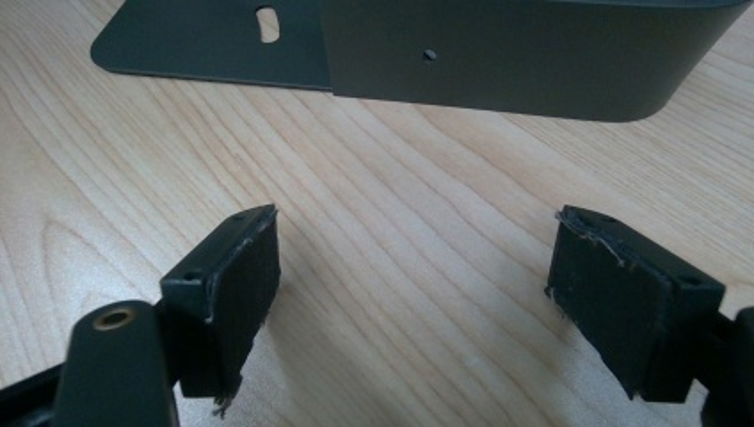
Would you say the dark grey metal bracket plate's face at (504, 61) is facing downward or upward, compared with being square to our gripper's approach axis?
downward
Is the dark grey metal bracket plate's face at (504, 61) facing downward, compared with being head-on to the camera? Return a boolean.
true
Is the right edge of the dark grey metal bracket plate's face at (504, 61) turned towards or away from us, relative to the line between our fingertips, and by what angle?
towards us by 8 deg
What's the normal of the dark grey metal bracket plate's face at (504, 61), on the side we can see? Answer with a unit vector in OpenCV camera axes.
(-0.14, 0.86, -0.50)
